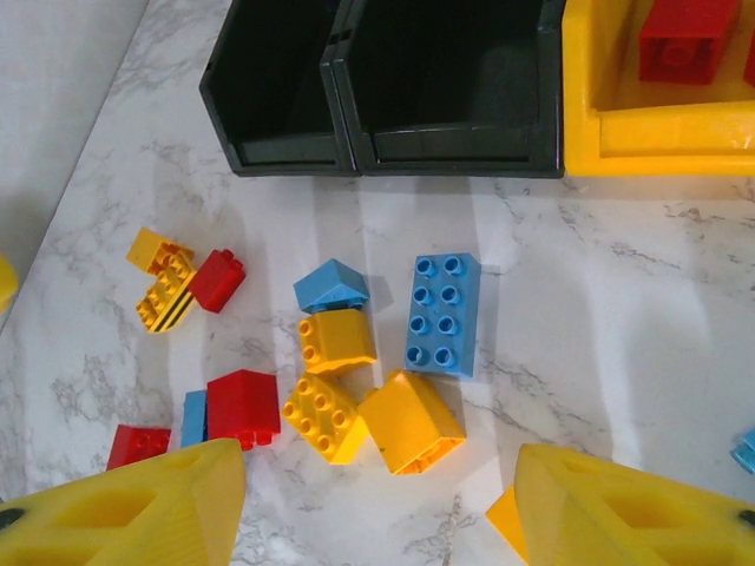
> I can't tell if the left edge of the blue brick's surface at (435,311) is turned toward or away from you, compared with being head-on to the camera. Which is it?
away
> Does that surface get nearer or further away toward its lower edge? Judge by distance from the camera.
nearer
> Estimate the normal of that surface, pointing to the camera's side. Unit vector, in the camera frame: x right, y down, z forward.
x=-0.50, y=-0.30, z=-0.81
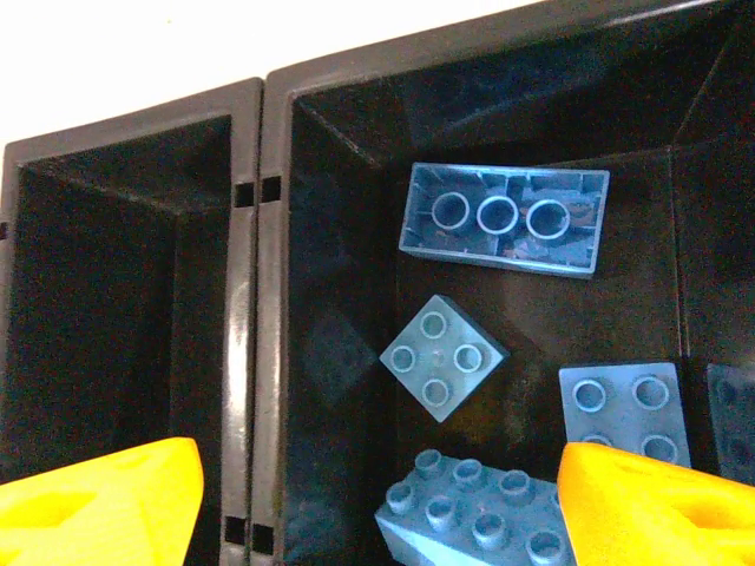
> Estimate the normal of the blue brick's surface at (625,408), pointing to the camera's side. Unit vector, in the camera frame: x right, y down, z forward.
x=-0.42, y=-0.10, z=-0.90
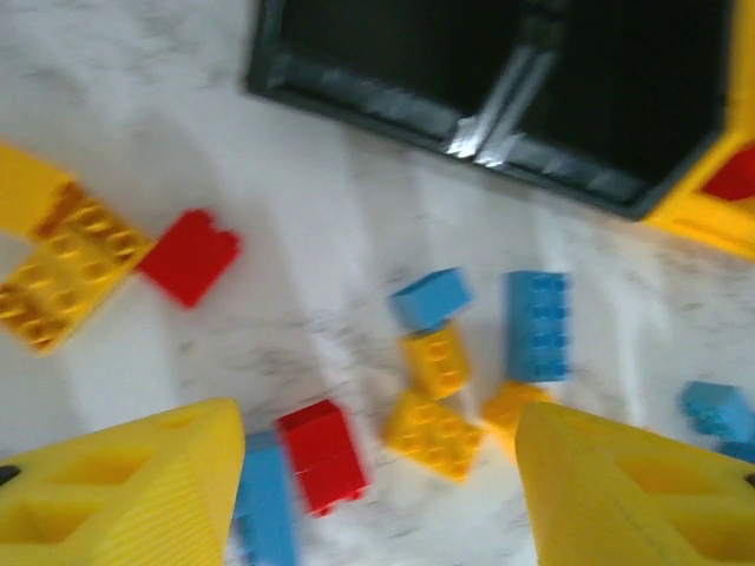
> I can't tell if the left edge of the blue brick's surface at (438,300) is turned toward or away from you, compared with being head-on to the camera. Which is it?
toward
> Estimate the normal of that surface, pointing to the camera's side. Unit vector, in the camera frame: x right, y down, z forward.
x=0.30, y=-0.07, z=-0.95
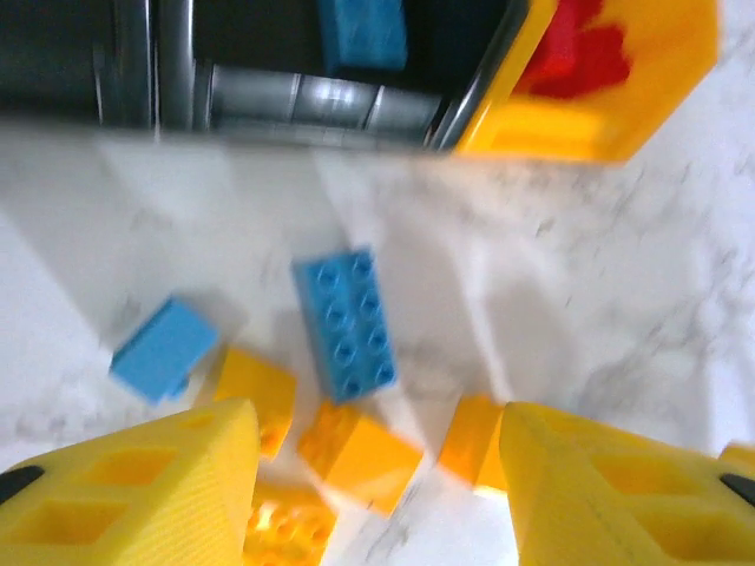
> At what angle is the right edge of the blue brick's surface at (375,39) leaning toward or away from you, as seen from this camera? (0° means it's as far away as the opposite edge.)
25° away
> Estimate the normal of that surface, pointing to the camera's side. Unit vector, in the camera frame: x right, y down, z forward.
x=0.39, y=0.04, z=-0.92
